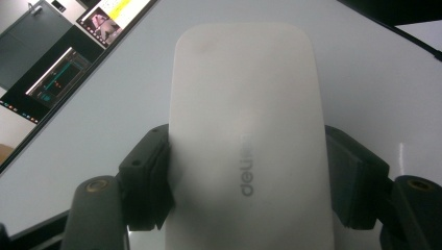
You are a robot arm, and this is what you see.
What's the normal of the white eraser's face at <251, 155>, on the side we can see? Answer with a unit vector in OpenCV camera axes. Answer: [-0.04, -0.20, -0.98]
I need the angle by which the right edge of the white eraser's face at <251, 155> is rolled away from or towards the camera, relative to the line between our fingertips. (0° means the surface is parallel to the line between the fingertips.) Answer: 2 deg towards.
